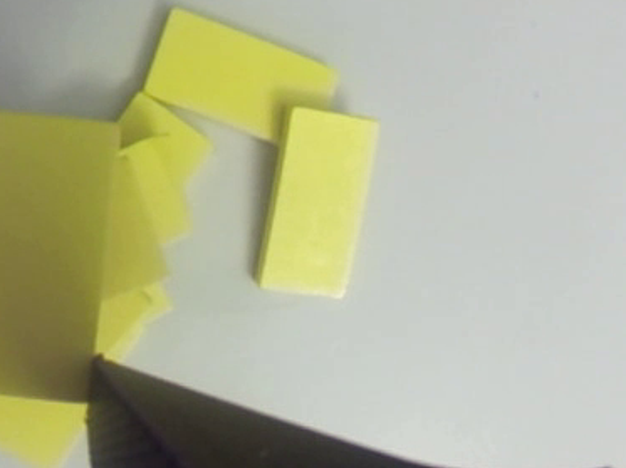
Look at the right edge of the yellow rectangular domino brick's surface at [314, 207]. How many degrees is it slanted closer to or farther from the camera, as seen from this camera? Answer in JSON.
{"direction": "farther", "degrees": 17}
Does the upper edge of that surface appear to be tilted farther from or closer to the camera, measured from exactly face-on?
Closer
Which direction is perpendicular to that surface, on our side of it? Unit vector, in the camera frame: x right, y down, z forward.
[0.29, 0.18, -0.94]
